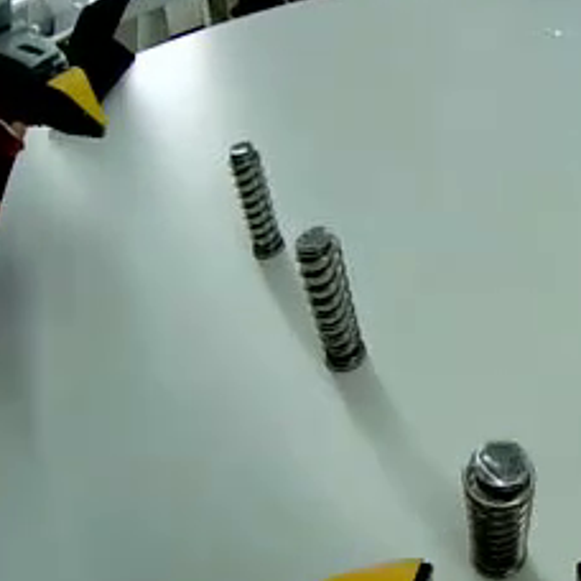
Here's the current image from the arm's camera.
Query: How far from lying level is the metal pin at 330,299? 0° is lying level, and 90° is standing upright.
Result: 90 degrees.
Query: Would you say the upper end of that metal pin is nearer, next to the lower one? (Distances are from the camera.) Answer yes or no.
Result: Yes.
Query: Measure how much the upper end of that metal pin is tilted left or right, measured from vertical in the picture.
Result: Left by 15 degrees.
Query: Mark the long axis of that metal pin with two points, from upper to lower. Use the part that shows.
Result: 311,228 and 350,369
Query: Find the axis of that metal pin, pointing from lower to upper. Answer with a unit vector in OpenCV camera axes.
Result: [-0.25, -0.74, -0.62]
